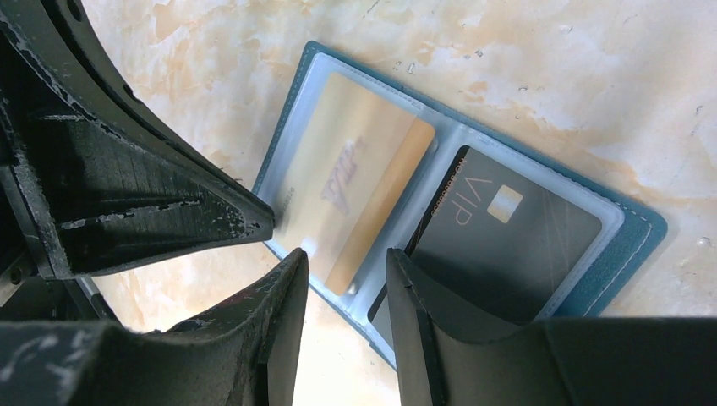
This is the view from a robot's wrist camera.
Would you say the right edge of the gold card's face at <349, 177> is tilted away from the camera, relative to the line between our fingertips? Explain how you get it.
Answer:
Normal (right, down, forward): [-0.53, 0.03, -0.84]
Line between the fingertips: [1.00, 0.01, 0.01]
Result: no
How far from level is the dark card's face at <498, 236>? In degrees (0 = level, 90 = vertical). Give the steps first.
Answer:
Normal (right, down, forward): [-0.54, -0.06, -0.84]
Up: [-0.56, 0.00, -0.83]
Result: 4 deg
